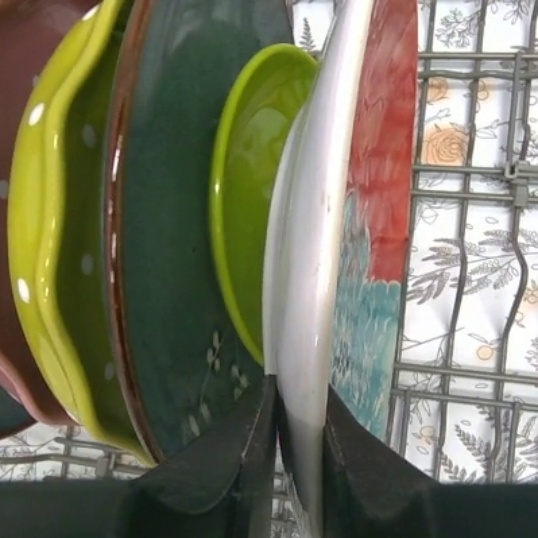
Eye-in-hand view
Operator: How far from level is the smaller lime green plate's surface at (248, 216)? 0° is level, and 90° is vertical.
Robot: 77 deg
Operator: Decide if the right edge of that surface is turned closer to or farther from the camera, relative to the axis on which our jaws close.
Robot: farther
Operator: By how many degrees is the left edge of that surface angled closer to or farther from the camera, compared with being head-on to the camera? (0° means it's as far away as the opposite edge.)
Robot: closer by 61 deg
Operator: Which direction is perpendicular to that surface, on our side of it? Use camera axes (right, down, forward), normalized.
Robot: [0.89, -0.02, -0.45]
